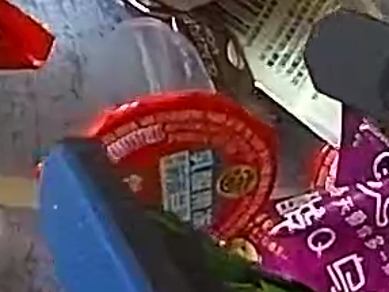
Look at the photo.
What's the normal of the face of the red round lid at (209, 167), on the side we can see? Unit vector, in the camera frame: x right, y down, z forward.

[0.29, 0.58, -0.76]

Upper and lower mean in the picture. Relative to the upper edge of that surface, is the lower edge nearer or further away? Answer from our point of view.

Further away.

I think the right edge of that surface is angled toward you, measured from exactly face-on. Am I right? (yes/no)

No.

